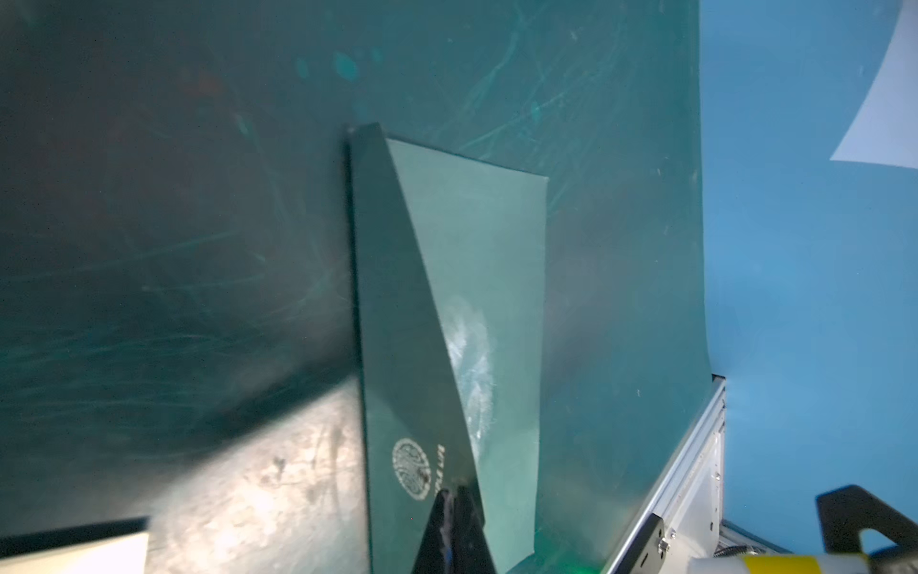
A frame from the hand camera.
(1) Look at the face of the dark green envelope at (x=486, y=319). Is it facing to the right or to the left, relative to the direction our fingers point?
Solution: to the right
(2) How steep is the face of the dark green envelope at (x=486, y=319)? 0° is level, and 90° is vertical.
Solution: 1°
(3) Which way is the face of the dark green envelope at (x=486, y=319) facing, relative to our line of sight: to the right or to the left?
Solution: to the right
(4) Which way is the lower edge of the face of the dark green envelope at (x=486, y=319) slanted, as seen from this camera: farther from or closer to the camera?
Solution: farther from the camera
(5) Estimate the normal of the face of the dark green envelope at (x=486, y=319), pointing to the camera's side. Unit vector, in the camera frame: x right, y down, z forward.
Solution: (0.61, 0.09, -0.79)
